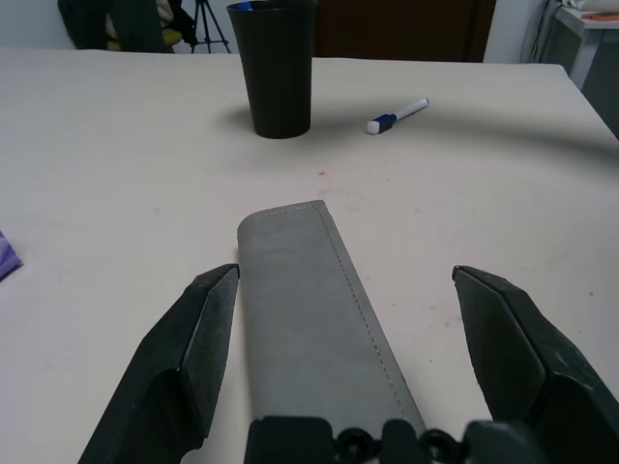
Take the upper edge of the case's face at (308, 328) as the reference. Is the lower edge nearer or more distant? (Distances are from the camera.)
Nearer.
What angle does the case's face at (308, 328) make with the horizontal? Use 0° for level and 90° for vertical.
3°.
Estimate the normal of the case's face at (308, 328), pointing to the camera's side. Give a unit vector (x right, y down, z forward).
(-0.09, -0.78, -0.62)
